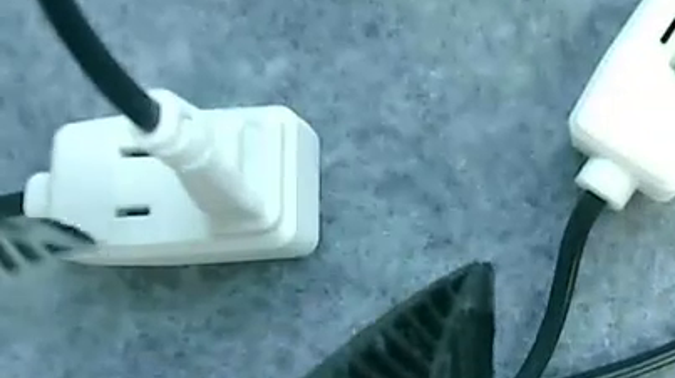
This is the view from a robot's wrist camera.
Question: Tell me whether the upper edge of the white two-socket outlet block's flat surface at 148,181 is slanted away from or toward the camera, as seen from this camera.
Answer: Away.

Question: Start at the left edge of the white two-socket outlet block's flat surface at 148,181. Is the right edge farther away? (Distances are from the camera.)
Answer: No.

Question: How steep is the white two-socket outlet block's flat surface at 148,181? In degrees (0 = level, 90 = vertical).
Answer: 3 degrees.

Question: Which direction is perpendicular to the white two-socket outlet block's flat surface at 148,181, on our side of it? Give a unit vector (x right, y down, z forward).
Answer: x=-0.30, y=-0.17, z=-0.94

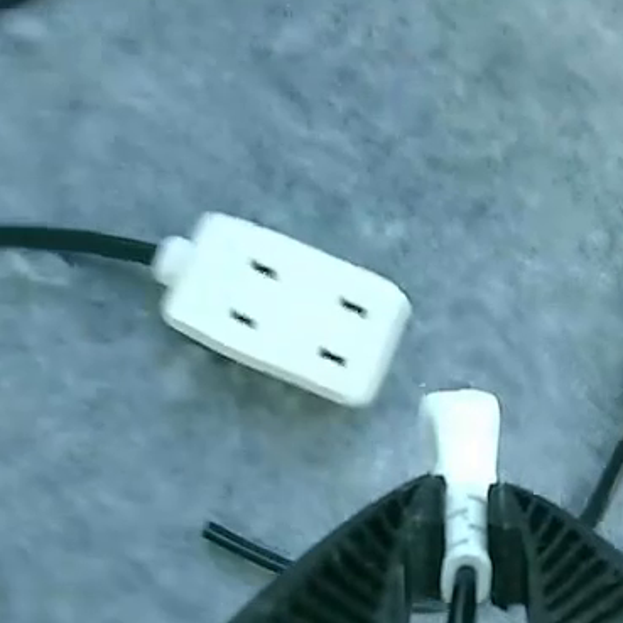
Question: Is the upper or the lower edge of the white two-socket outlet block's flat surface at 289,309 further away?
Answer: Upper.

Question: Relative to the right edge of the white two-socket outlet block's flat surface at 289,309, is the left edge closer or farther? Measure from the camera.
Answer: Farther.

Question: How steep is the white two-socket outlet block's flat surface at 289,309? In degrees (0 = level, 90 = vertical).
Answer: 2 degrees.

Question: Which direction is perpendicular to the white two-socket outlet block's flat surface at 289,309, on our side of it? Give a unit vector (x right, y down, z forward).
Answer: x=-0.19, y=-0.17, z=-0.97

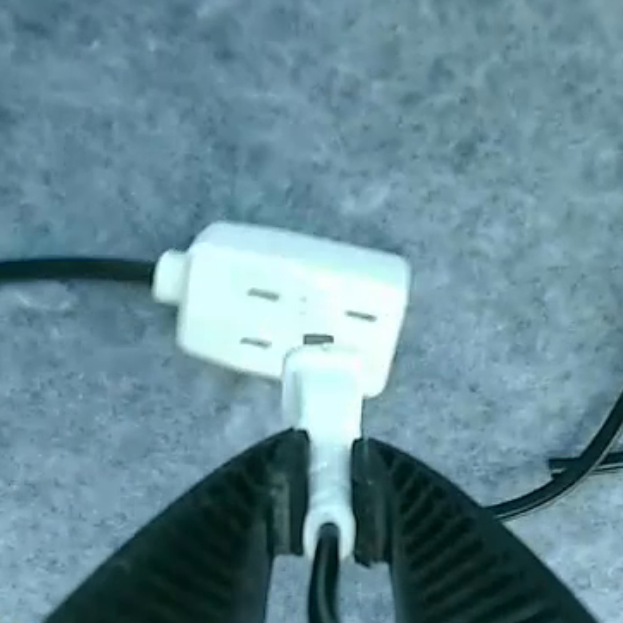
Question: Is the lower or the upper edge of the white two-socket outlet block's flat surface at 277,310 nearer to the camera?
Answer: Upper.

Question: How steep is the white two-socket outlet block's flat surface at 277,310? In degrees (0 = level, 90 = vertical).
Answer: 3 degrees.

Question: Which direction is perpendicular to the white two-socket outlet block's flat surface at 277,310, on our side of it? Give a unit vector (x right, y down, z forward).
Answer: x=-0.19, y=0.39, z=-0.90

